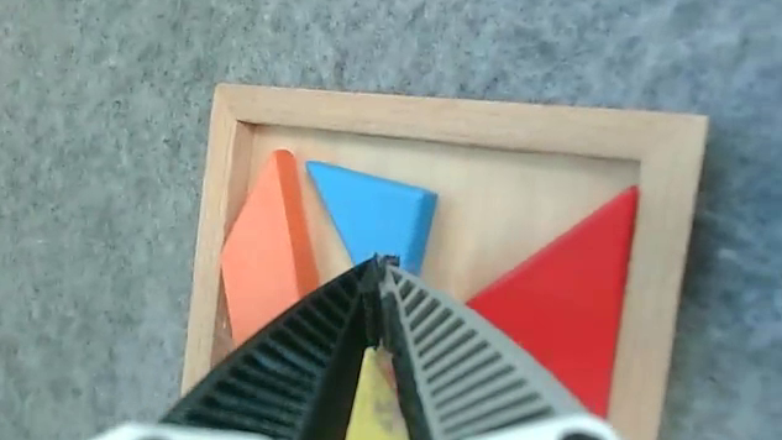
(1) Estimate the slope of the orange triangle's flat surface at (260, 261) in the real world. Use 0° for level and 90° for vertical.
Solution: 4°
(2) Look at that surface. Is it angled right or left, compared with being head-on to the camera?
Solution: left
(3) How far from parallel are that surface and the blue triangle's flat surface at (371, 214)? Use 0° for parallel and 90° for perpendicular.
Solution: 1°
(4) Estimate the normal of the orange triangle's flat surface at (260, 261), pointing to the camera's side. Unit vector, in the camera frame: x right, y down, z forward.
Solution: (-0.51, 0.00, -0.86)
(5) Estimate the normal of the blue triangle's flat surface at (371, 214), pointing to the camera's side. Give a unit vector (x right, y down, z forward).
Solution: (-0.50, 0.01, -0.87)
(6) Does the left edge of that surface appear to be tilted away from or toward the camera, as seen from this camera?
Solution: away from the camera
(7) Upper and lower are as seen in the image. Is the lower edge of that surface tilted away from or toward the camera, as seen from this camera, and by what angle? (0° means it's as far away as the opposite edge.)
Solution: 0°
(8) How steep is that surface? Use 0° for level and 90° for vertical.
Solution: 3°
